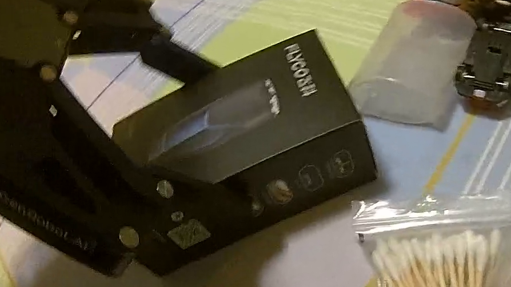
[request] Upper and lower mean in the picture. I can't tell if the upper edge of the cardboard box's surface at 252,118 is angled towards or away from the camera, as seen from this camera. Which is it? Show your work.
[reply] Normal (right, down, forward): [-0.36, -0.64, -0.68]
Result: Away from the camera
